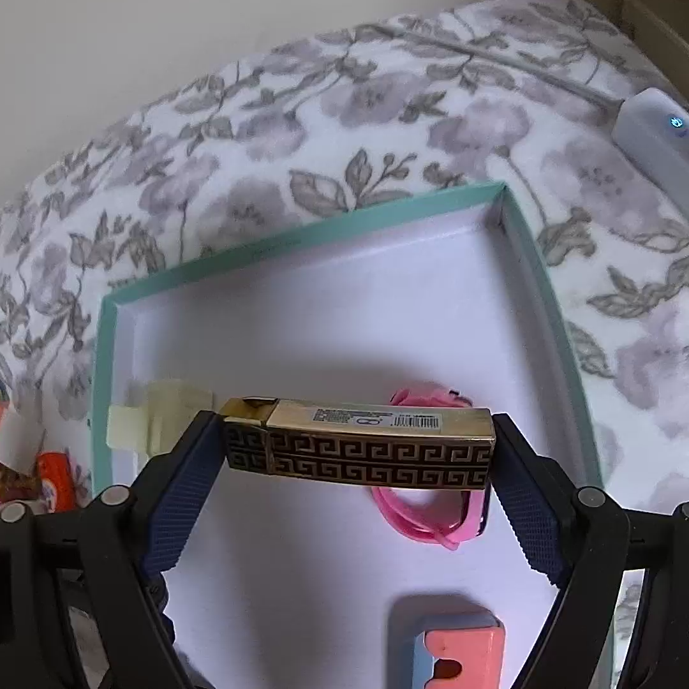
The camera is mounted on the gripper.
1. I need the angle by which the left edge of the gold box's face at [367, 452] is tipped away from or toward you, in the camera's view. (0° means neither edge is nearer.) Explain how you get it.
Normal (right, down, forward): [-0.17, 0.38, -0.91]
Result: 9° away
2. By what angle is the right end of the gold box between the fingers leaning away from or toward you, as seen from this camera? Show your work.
Ends: right [493, 455]; left [218, 424]
Axis, left to right (right, down, forward): [0.98, 0.08, -0.17]
Result: 8° toward
